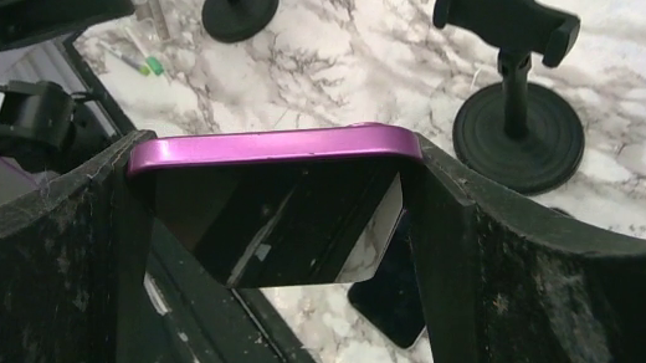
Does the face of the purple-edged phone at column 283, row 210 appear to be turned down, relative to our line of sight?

yes

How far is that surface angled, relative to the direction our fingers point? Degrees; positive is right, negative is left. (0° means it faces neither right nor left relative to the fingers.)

3

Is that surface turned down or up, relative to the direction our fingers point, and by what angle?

0°

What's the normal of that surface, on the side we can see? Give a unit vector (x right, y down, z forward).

x=0.08, y=0.88, z=-0.47

